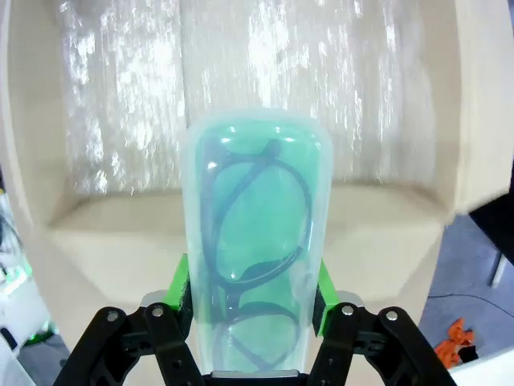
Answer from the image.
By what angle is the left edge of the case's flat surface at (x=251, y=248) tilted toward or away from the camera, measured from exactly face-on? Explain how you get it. Normal (right, down, forward): [0.02, 0.18, -0.98]
Result: 0°
